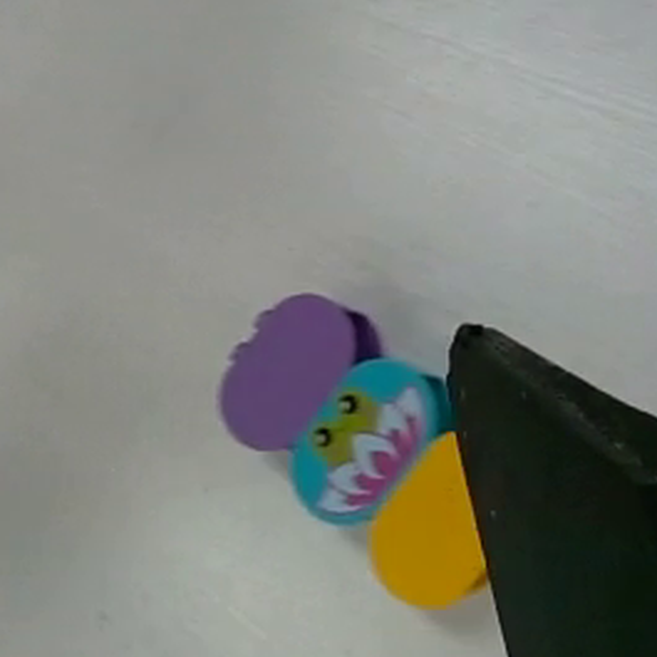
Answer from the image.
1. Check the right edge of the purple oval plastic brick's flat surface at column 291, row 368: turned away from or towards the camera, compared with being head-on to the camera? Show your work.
Normal (right, down, forward): x=-0.37, y=-0.09, z=-0.93
Result: towards
